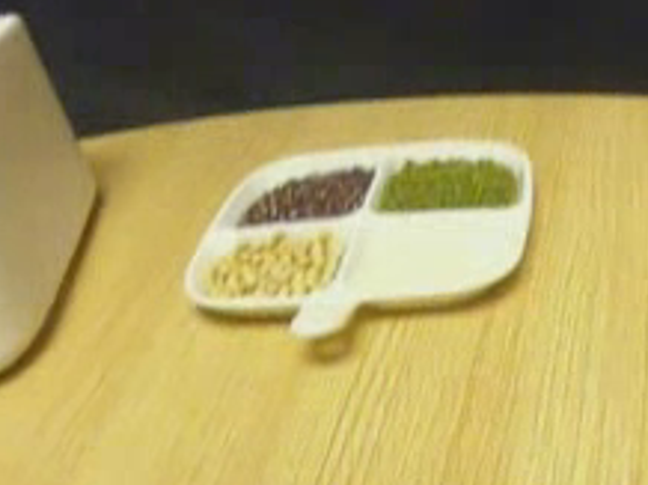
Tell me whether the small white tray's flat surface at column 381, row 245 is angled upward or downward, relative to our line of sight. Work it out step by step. Normal (right, down, forward): [-0.21, -0.83, -0.52]
Result: Upward
